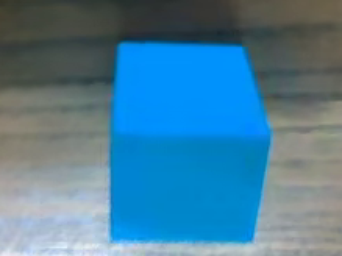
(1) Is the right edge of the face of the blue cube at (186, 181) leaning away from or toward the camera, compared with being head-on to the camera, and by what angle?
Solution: 3 degrees away from the camera
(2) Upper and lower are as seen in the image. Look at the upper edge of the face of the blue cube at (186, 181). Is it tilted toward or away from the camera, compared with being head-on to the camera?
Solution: toward the camera
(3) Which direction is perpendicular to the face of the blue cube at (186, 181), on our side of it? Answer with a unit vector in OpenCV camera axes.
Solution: x=0.02, y=0.56, z=-0.83
